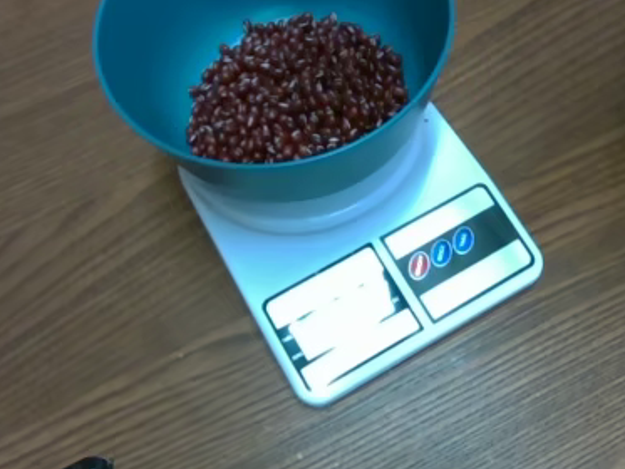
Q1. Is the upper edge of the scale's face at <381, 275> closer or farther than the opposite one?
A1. Farther.

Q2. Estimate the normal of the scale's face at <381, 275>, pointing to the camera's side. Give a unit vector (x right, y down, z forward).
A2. [-0.10, -0.36, -0.93]

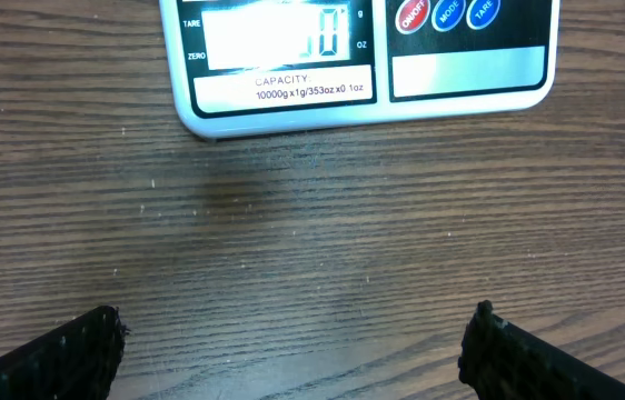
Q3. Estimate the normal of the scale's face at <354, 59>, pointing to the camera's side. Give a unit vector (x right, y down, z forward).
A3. [0.19, 0.20, -0.96]

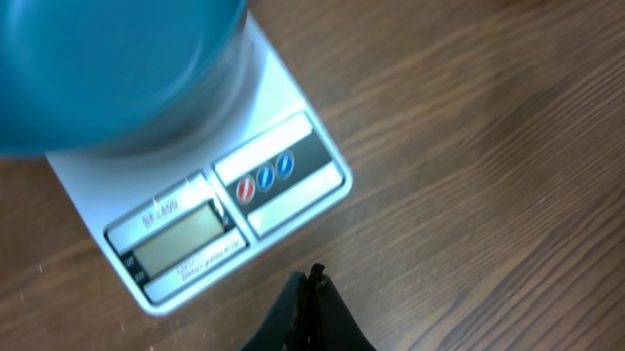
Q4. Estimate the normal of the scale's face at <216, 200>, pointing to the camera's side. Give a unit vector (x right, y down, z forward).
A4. [0.13, -0.03, -0.99]

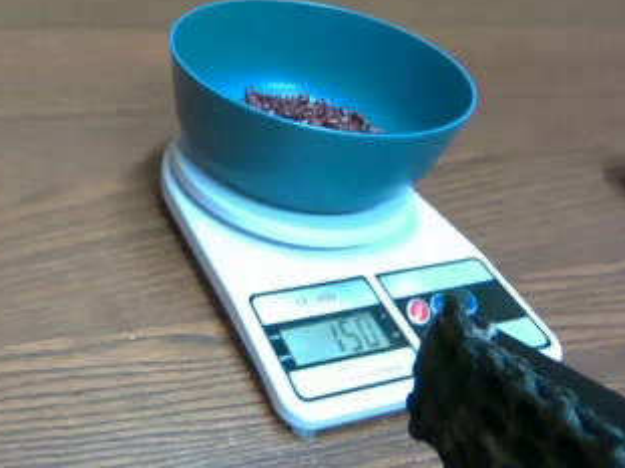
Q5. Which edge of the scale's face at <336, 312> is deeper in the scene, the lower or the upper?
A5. The upper edge.

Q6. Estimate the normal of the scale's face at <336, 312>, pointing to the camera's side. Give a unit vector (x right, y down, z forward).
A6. [0.30, -0.68, -0.66]

